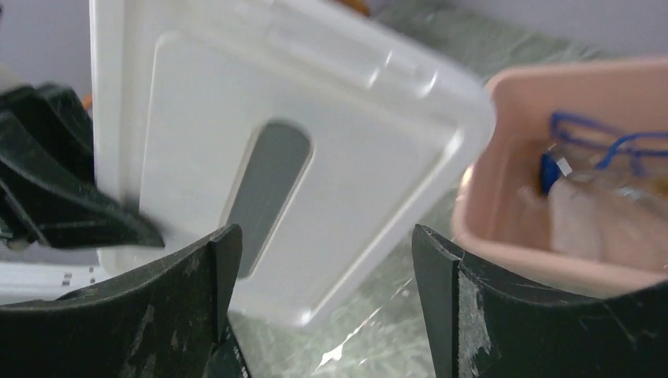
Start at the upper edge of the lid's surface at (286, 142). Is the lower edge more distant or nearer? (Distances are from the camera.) More distant
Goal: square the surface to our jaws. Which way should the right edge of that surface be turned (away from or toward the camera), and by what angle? Turn it 2 degrees away from the camera
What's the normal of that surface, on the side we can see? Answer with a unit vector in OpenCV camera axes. [-0.06, 0.65, -0.76]
